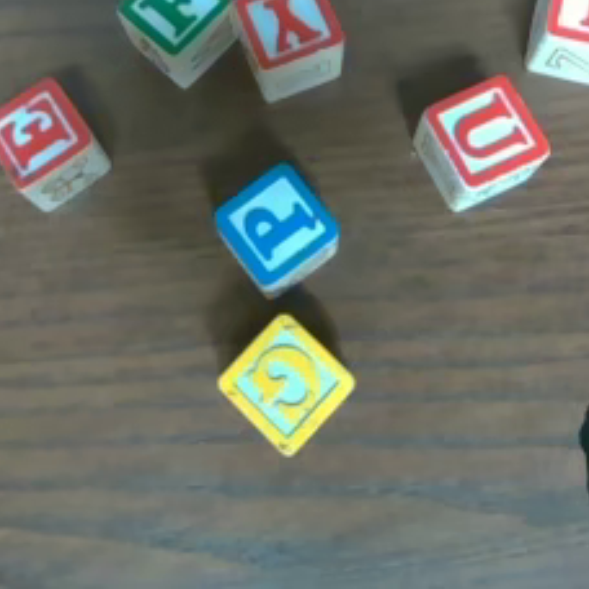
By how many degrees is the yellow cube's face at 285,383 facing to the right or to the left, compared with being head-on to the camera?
Left by 1°
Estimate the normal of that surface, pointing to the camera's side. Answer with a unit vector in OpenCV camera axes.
x=0.00, y=-0.13, z=-0.99
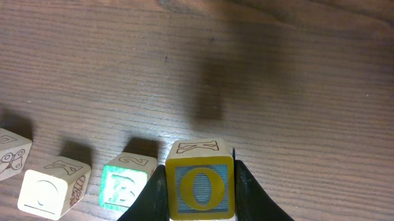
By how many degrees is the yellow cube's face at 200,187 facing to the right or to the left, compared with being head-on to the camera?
Right by 2°
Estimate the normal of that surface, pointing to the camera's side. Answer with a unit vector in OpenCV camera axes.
x=0.02, y=0.06, z=-1.00
